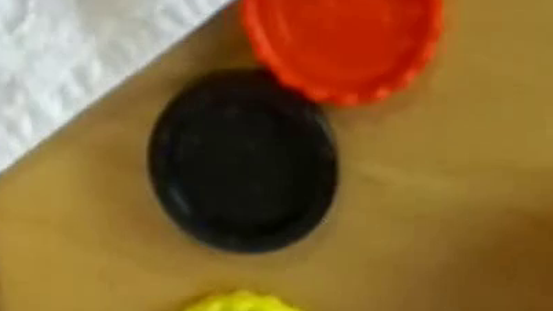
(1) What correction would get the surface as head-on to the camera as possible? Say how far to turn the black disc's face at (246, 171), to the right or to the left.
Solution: Turn it 11 degrees right.
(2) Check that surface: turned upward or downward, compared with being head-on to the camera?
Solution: Down.
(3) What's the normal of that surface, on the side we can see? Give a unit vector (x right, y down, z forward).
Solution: (-0.16, 0.30, -0.94)
